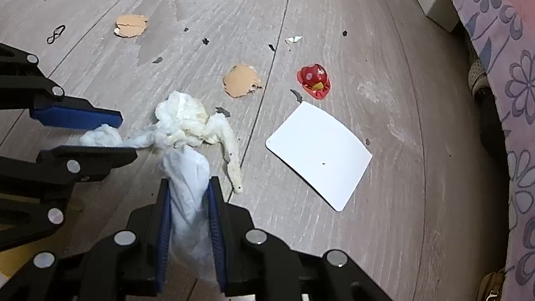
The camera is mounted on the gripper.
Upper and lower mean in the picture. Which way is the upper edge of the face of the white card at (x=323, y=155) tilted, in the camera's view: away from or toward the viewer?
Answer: Away from the viewer.
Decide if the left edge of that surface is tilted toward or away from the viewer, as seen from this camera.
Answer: Toward the viewer.
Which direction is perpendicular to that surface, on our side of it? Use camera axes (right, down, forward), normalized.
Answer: (0.28, -0.41, -0.87)
